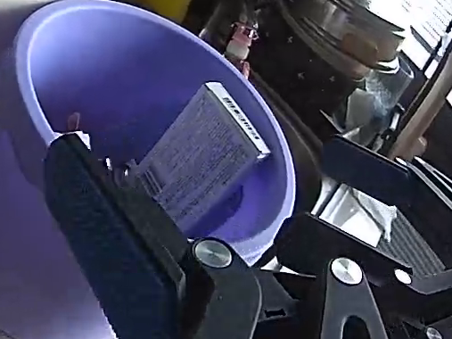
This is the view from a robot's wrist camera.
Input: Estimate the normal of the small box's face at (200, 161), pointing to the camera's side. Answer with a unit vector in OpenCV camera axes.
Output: [-0.50, 0.12, -0.86]
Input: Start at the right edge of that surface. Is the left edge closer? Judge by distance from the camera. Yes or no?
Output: No.
